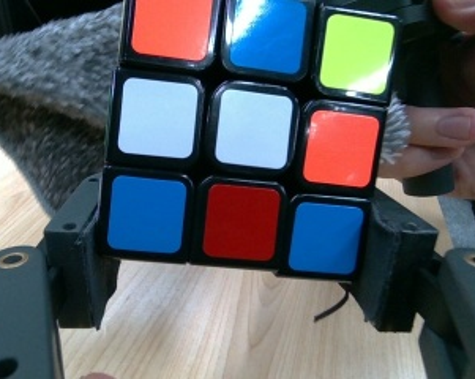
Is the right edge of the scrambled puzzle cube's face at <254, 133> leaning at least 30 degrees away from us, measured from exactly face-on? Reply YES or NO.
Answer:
NO
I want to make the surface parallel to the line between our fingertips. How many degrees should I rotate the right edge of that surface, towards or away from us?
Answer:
Turn it towards us by 3 degrees
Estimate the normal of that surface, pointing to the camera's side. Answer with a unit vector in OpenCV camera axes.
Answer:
(0.20, 0.12, -0.97)
